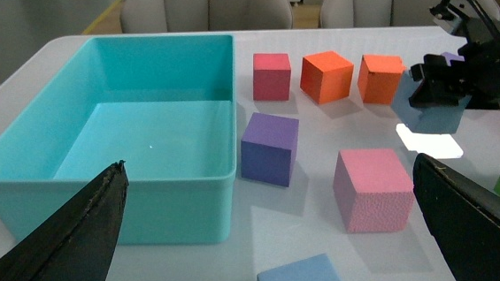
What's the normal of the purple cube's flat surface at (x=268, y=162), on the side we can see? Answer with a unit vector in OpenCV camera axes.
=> (-0.25, 0.66, -0.71)
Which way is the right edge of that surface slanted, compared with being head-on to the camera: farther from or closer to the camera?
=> Closer.
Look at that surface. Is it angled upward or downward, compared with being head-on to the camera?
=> Down.
